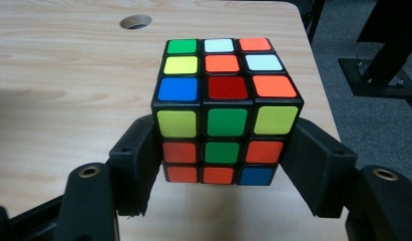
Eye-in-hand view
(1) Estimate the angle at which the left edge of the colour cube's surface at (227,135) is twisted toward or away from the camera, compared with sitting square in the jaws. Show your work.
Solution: Normal (right, down, forward): [0.01, 0.61, -0.79]
Line between the fingertips: [1.00, 0.01, 0.04]
Result: away by 1 degree
